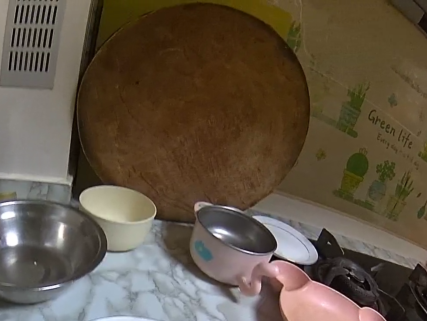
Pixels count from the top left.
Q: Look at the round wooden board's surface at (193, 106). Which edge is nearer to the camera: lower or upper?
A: Upper
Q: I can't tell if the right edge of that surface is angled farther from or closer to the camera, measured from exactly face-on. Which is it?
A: Farther
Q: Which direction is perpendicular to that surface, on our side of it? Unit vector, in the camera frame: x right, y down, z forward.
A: (0.32, 0.40, -0.86)
